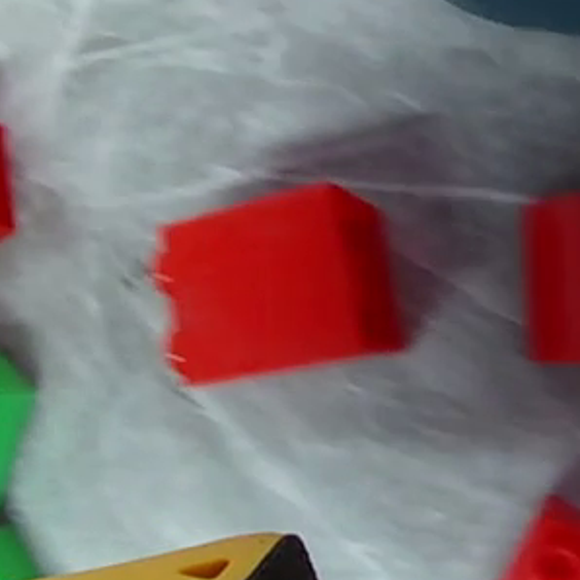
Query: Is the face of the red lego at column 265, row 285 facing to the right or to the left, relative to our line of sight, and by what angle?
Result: left by 25 deg
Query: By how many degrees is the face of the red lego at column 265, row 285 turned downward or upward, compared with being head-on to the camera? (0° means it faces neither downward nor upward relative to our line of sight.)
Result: up by 2 deg
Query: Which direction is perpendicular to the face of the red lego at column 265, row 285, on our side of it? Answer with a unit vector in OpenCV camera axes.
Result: (-0.39, -0.02, -0.92)
